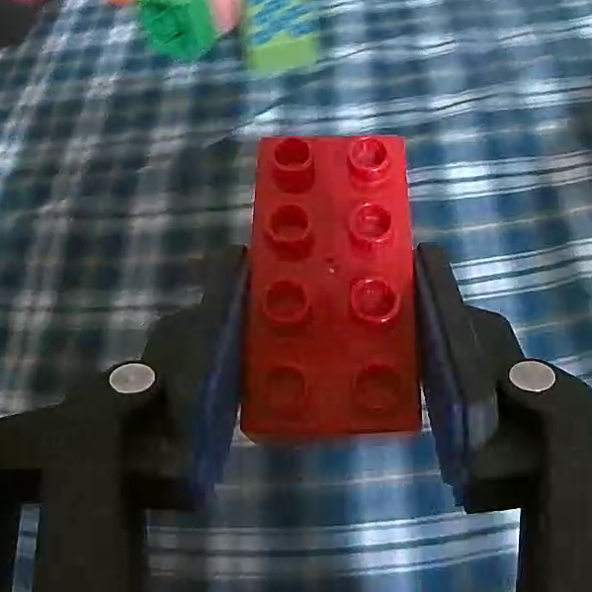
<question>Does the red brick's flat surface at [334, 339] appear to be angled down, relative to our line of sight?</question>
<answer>No</answer>
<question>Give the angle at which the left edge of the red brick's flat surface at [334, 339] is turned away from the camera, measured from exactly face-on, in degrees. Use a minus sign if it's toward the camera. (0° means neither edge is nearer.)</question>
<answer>2</answer>
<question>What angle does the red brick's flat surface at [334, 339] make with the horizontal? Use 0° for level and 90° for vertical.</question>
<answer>14°</answer>
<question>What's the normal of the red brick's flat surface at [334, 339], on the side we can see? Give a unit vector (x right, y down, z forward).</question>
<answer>x=-0.09, y=-0.25, z=-0.96</answer>
